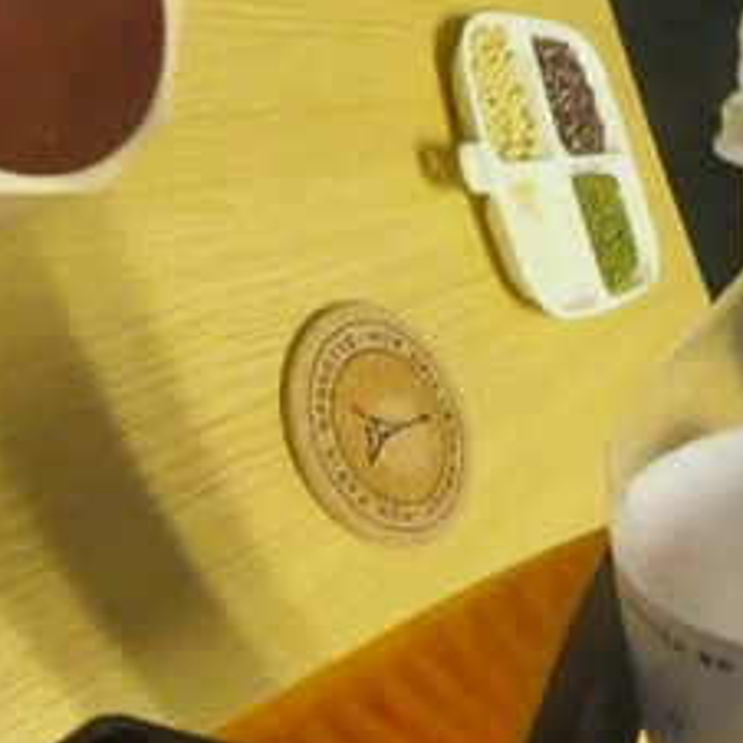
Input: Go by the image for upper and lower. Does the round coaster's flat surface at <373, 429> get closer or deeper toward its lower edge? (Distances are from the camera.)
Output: closer
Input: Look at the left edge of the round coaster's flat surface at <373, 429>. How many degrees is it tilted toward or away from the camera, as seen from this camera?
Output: toward by 47 deg
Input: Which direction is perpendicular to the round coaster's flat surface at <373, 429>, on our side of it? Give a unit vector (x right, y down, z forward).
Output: x=0.72, y=-0.25, z=-0.64
